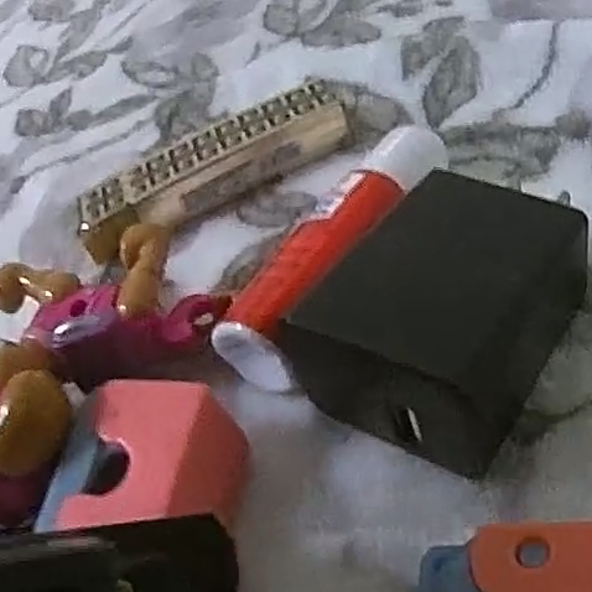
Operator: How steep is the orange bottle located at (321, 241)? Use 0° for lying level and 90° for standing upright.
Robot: 6 deg.
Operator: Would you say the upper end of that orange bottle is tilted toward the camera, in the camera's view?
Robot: No.
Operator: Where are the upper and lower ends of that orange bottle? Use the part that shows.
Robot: (432, 131) and (216, 356)
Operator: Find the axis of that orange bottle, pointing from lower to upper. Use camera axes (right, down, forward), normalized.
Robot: x=0.59, y=-0.65, z=0.48
